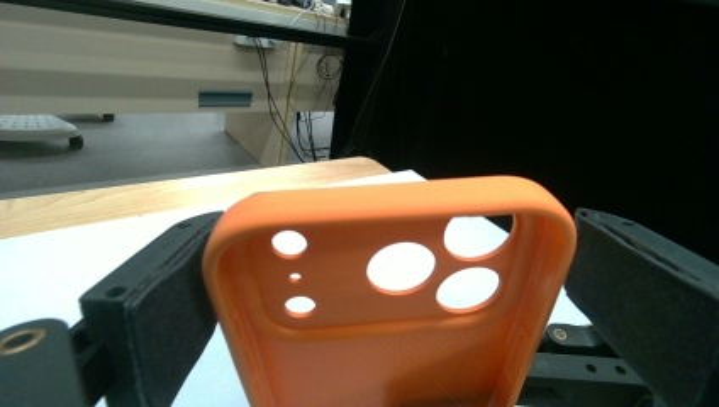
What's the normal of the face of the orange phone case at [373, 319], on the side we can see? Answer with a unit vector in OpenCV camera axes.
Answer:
[0.04, 0.53, -0.85]
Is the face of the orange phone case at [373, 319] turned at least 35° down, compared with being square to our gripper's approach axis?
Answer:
no
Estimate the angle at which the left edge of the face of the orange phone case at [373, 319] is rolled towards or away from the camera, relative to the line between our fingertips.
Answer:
towards by 3°
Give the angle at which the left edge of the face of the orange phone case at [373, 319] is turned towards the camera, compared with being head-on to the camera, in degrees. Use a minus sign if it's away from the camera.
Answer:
7
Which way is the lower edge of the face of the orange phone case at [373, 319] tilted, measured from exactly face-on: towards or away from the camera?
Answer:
away
